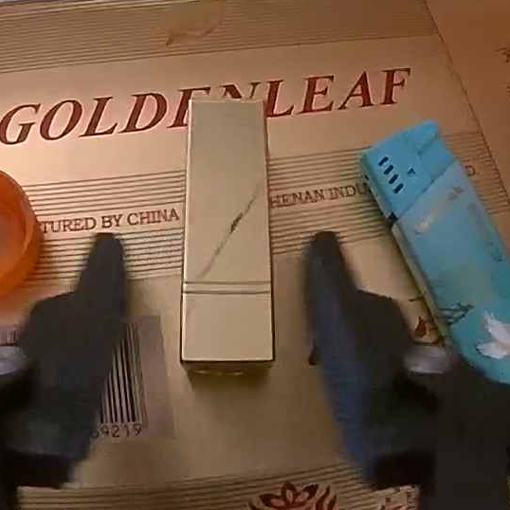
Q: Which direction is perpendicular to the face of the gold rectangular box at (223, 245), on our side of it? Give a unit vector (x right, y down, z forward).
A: [0.07, -0.35, -0.94]
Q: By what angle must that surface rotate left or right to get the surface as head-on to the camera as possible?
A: turn it left by 1°
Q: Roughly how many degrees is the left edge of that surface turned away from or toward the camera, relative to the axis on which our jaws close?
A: 0°
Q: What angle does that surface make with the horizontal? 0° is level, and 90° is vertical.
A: 2°
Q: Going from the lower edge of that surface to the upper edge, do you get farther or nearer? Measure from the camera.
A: farther
